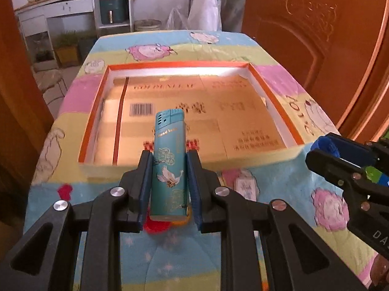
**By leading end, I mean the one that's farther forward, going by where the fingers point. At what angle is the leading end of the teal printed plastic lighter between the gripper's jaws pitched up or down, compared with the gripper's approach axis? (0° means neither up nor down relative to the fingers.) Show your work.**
Ends: upper x=170, y=108; lower x=168, y=221
Axis, lower to upper (right, down, forward): [-0.05, -0.90, 0.43]
Fingers: [-0.13, -0.45, 0.88]
Result: 37° up

